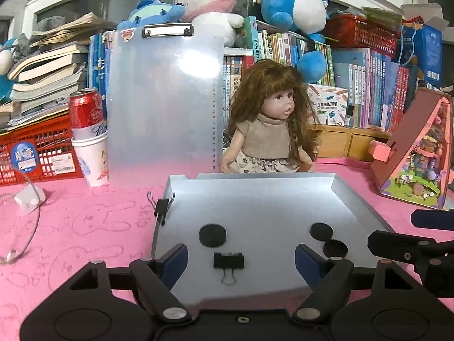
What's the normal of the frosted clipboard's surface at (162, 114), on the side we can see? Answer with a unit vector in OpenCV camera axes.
[0.11, 0.13, -0.99]

